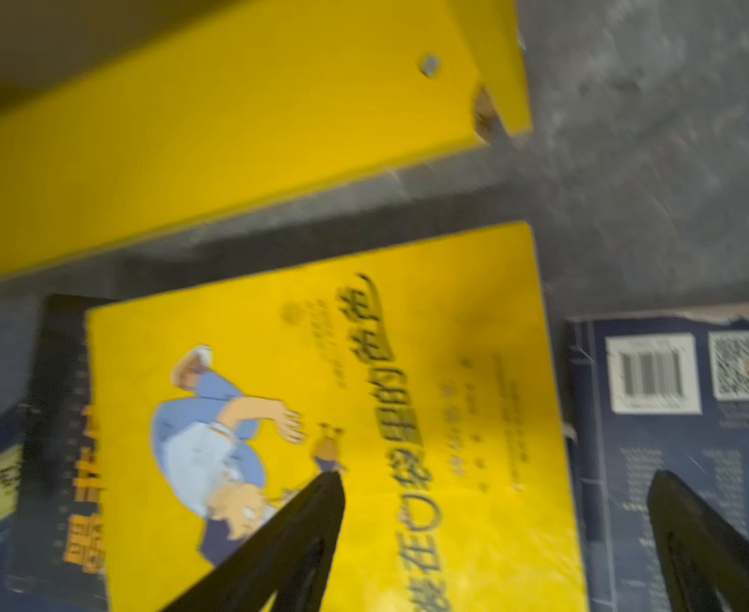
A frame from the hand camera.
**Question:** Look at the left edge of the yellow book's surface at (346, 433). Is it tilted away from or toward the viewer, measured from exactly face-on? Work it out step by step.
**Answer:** Normal (right, down, forward): [-0.49, -0.04, -0.87]
Result: Away

